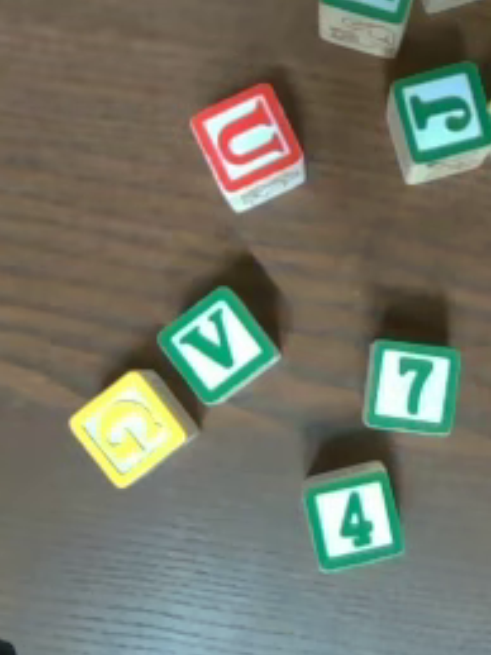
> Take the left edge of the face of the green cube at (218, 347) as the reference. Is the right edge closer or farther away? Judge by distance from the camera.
Closer.
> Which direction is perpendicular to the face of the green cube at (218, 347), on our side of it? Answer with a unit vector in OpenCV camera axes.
(-0.11, -0.06, -0.99)
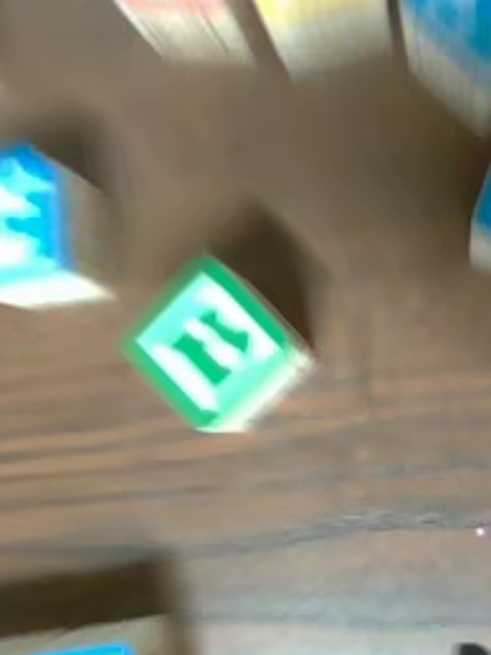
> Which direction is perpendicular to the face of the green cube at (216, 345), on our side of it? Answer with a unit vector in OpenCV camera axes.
(-0.24, -0.10, -0.97)
